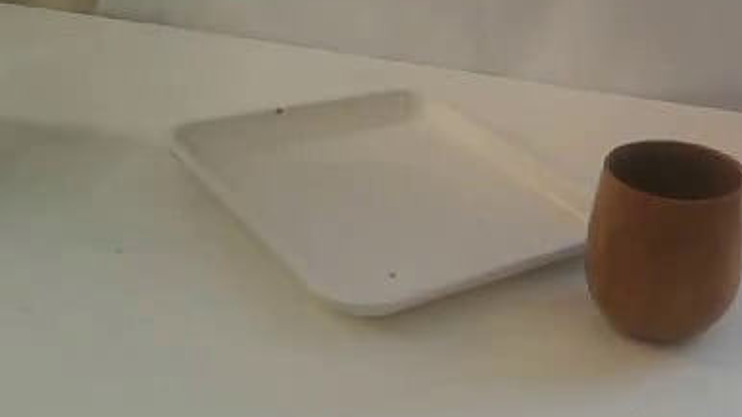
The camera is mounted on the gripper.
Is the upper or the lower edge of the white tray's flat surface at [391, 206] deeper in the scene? upper
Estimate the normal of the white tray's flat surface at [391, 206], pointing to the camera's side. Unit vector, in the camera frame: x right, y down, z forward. x=-0.04, y=-0.89, z=-0.45
